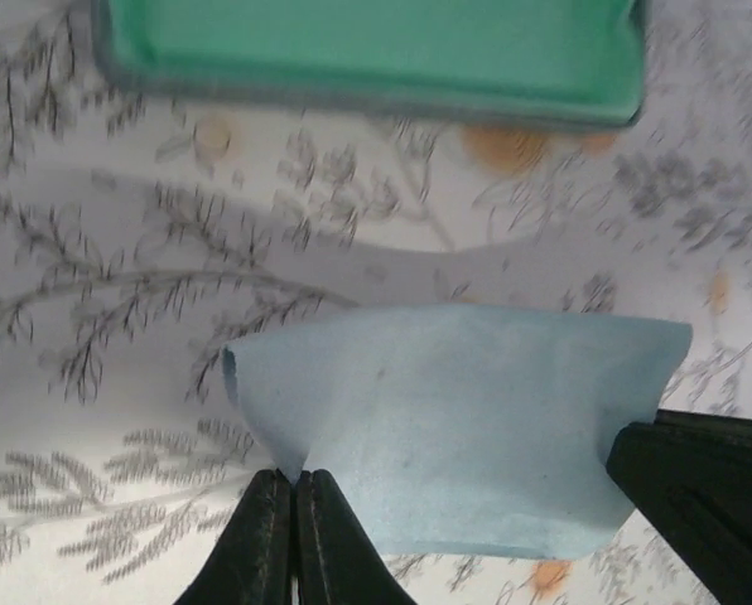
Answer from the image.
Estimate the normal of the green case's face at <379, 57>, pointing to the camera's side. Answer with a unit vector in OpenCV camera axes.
[0.55, 0.09, -0.83]
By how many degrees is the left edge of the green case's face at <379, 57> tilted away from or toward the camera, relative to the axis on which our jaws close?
25 degrees toward the camera
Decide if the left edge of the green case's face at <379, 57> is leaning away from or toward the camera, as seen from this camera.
toward the camera
